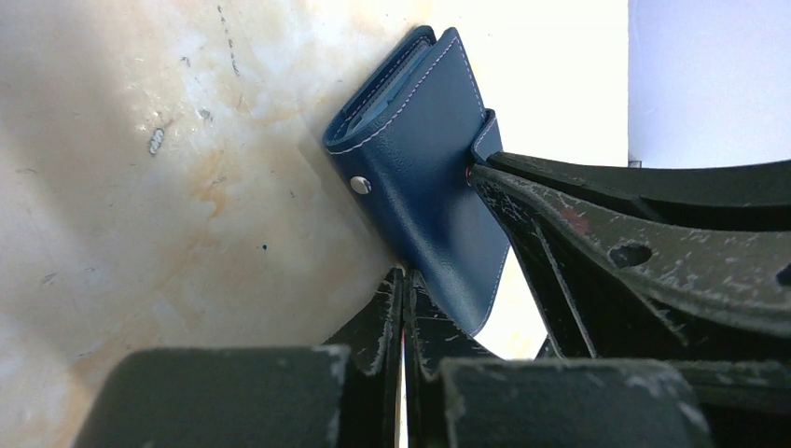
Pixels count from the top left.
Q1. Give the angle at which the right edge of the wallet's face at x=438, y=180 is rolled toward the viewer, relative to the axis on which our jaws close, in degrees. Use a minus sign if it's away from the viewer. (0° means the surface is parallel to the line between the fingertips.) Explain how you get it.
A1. Normal (right, down, forward): [0.76, 0.06, -0.64]
Line between the fingertips: [1.00, 0.00, -0.02]
Result: -51

